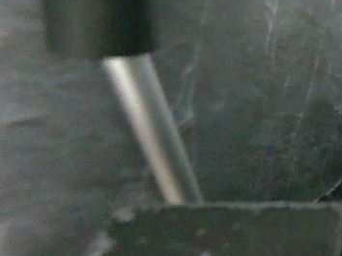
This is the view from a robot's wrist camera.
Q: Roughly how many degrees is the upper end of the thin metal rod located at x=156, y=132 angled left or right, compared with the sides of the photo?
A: 22° left
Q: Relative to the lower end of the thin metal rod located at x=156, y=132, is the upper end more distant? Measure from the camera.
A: no
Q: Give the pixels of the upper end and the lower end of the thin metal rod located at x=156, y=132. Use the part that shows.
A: x=126, y=53 and x=187, y=208
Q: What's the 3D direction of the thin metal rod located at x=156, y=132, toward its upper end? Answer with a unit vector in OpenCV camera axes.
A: x=-0.26, y=-0.76, z=-0.59
